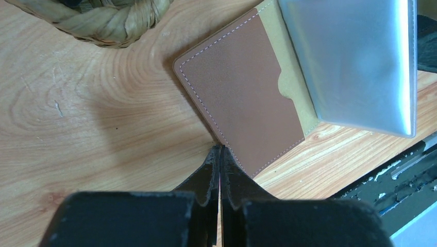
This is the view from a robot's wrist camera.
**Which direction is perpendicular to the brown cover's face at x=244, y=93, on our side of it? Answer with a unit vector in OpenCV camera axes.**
(0.37, 0.26, -0.89)

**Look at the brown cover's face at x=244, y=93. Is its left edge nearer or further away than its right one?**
Nearer.

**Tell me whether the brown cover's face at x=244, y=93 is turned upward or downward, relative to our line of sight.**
Downward.

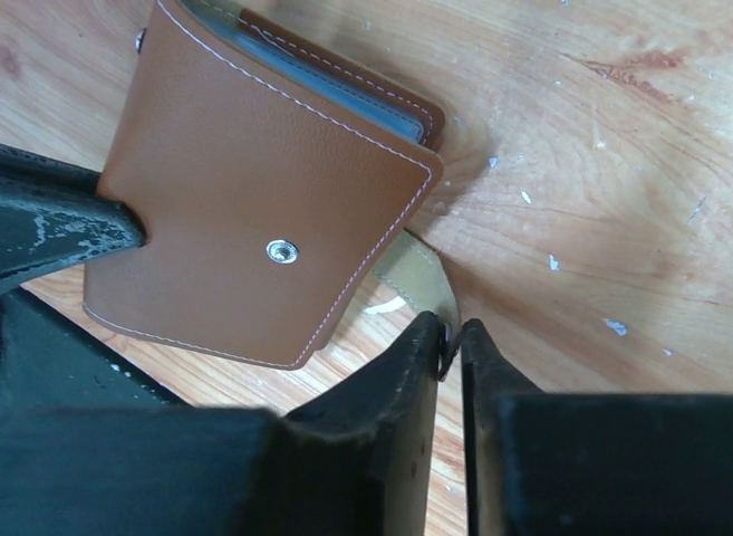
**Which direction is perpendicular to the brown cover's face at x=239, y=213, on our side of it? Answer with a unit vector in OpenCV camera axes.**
(-0.16, 0.61, -0.78)

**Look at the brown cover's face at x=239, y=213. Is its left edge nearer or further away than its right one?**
Further away.

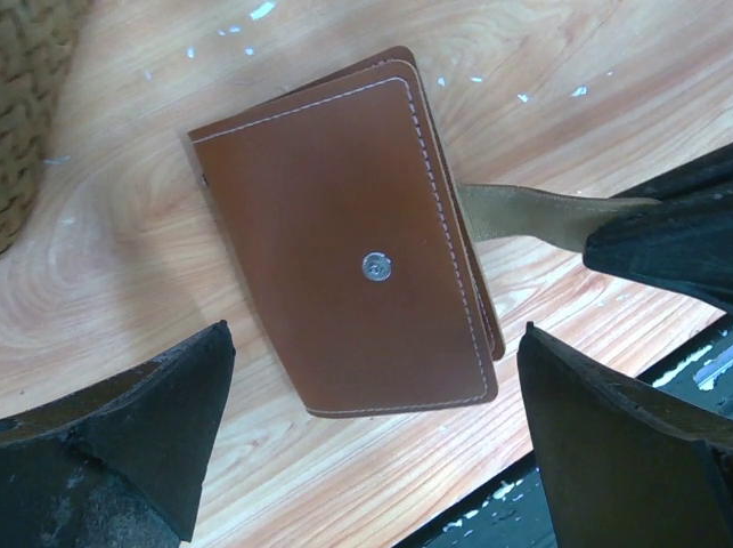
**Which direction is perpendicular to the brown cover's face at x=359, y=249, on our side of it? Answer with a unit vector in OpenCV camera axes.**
(-0.29, 0.39, -0.87)

